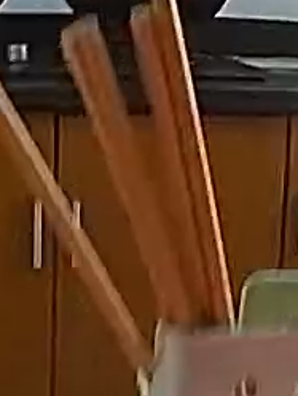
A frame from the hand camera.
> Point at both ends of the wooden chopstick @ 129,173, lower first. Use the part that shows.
183,326 and 73,21
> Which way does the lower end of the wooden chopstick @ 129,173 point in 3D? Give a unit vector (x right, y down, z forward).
x=0.28, y=0.81, z=0.51
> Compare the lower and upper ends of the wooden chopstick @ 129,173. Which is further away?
the lower end
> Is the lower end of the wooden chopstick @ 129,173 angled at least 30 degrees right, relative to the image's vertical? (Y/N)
N
